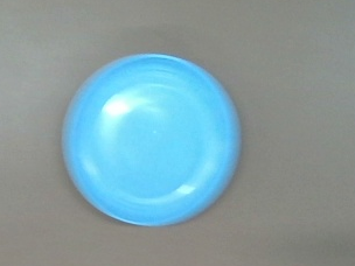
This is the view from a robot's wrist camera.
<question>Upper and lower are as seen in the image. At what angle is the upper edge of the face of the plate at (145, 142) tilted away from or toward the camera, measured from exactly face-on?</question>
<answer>Toward the camera by 1°.</answer>
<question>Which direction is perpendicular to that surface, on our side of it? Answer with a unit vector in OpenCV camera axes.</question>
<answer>(0.04, -0.01, -1.00)</answer>
